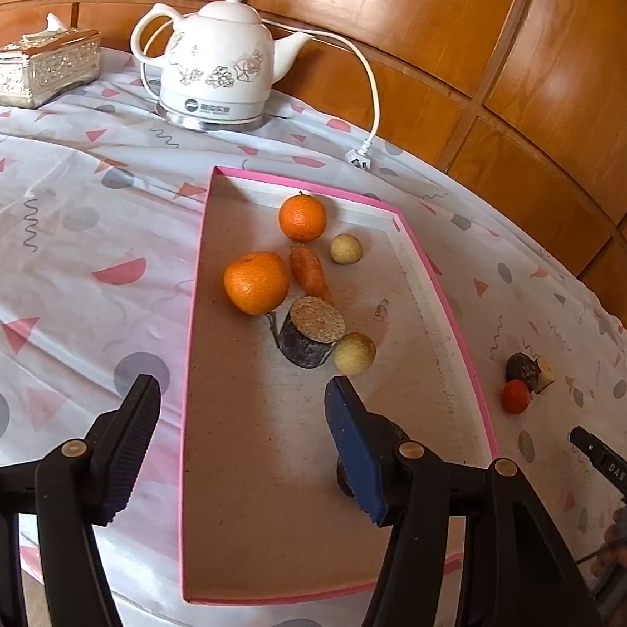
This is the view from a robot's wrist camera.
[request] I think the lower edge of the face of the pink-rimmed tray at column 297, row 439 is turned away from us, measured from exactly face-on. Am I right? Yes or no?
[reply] no
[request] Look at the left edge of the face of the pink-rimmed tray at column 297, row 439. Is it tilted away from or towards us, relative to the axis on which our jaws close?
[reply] towards
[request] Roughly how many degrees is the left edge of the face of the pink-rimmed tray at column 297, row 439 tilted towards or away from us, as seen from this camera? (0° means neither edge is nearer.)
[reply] 22 degrees towards
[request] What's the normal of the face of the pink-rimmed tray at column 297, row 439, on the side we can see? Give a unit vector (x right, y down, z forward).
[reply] x=0.37, y=-0.59, z=-0.72
